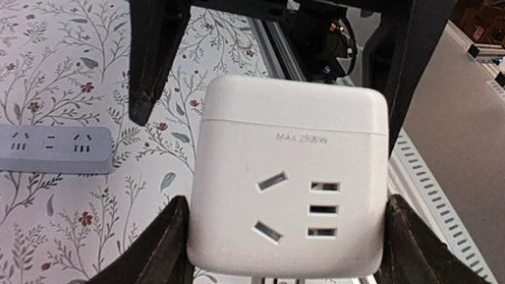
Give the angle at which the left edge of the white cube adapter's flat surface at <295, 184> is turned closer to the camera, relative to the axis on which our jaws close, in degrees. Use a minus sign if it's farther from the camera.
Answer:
6
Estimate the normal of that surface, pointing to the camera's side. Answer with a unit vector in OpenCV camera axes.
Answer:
x=0.01, y=-0.11, z=-0.99
